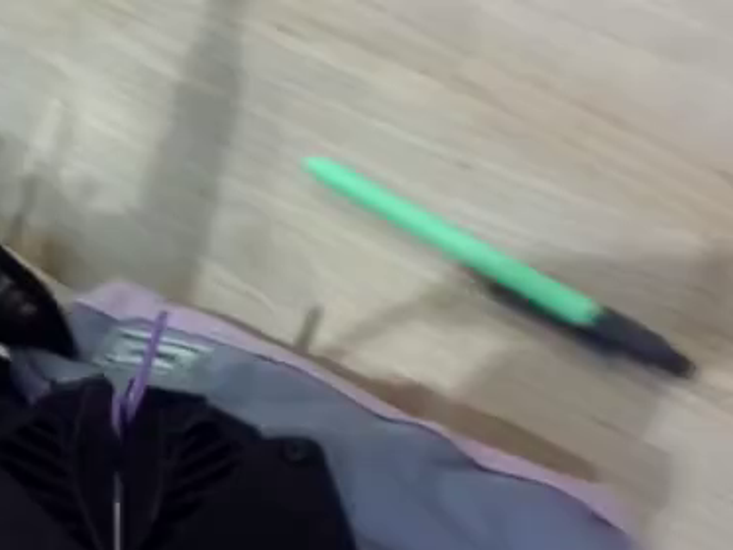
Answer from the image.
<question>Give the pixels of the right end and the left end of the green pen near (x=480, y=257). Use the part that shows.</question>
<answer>(x=689, y=376) and (x=307, y=159)</answer>
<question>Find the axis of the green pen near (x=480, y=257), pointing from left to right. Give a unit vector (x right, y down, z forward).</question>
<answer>(0.83, 0.54, -0.15)</answer>
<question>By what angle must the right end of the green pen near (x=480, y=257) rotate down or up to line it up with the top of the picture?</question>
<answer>turn it up by 30°</answer>
